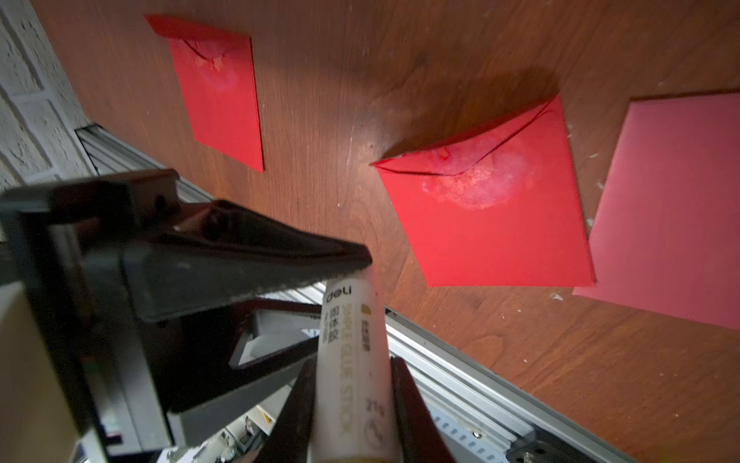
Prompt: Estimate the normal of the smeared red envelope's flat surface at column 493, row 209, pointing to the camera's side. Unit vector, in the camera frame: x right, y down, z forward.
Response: x=-0.44, y=0.56, z=-0.70

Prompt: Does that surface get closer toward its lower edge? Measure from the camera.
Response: nope

